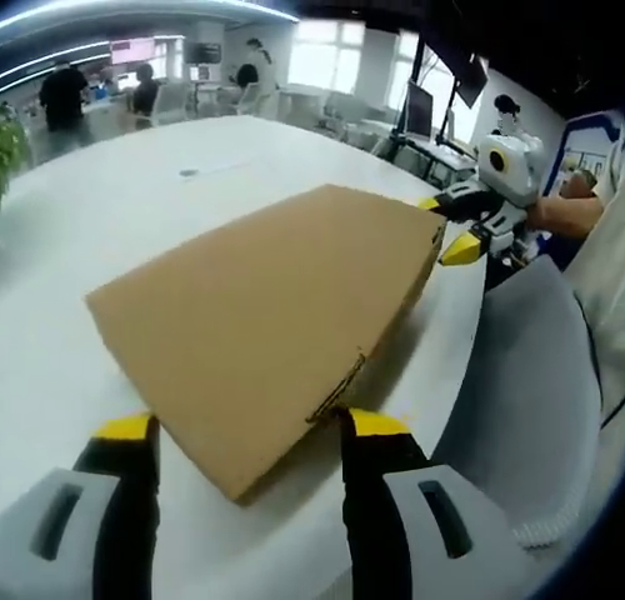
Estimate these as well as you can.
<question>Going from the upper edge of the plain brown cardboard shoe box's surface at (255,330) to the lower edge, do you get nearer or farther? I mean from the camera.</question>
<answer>Nearer</answer>
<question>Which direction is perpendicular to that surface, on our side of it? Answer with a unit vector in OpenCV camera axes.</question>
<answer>x=0.16, y=-0.72, z=-0.67</answer>
